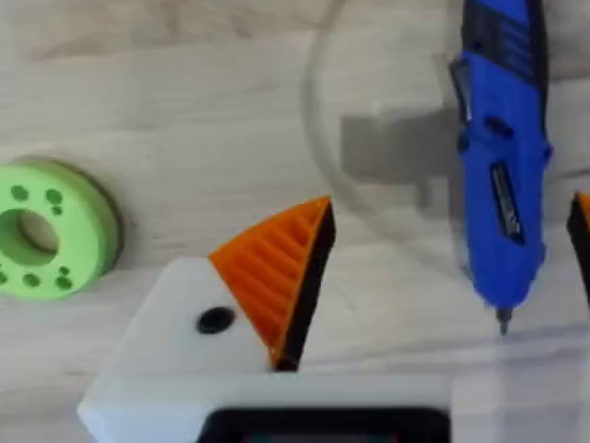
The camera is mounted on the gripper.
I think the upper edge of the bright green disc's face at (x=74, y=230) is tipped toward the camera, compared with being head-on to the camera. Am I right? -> Yes.
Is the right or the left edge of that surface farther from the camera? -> The left edge.
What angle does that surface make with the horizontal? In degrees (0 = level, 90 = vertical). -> 1 degree.
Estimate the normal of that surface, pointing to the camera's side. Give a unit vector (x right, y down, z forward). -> (-0.24, 0.35, -0.90)
